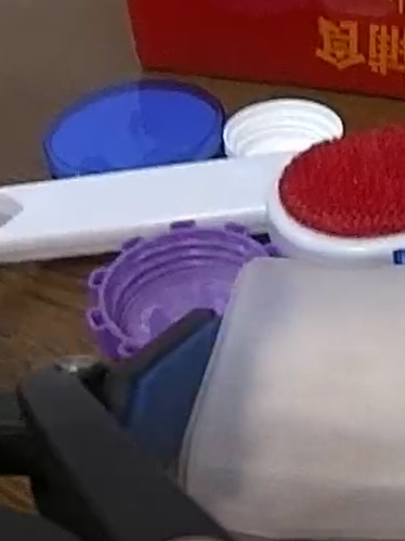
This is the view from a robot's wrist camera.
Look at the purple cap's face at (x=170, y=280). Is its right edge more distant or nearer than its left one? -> nearer
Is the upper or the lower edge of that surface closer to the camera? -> the lower edge
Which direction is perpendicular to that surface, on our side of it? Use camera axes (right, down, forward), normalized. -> [-0.14, -0.68, -0.72]
